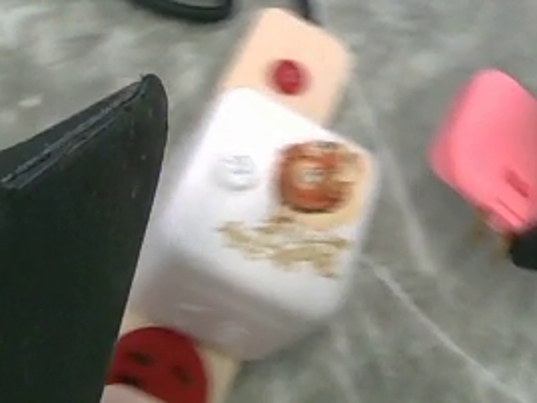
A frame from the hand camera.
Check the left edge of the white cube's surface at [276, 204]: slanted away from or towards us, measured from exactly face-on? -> towards
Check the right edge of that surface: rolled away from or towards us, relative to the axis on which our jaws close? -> away
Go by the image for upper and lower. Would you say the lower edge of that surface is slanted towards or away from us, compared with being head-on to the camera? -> towards
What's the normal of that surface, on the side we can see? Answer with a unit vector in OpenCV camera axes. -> x=0.37, y=-0.34, z=-0.87
